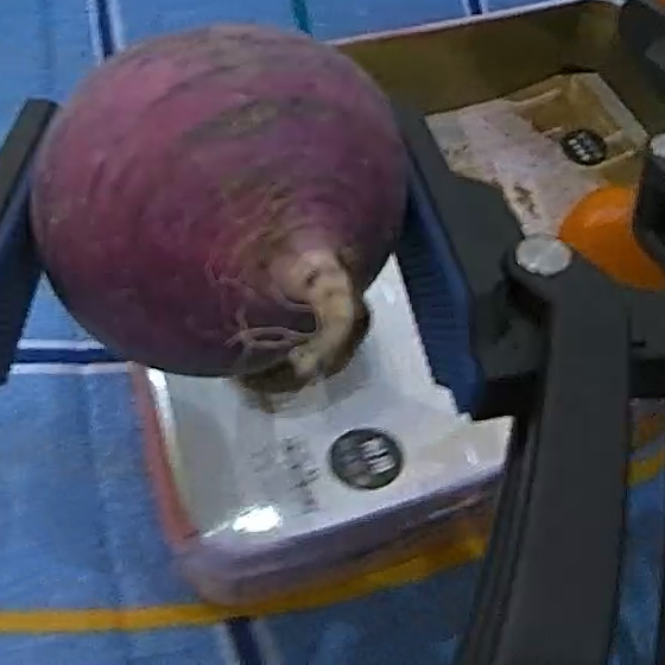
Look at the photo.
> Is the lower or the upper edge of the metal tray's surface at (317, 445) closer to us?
Lower.
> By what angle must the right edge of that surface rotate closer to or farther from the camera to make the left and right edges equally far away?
Turn it closer to the camera by 6 deg.
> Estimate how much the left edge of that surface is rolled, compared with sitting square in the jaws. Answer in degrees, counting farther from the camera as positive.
0
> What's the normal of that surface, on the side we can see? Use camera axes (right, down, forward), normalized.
x=0.11, y=-0.52, z=-0.85
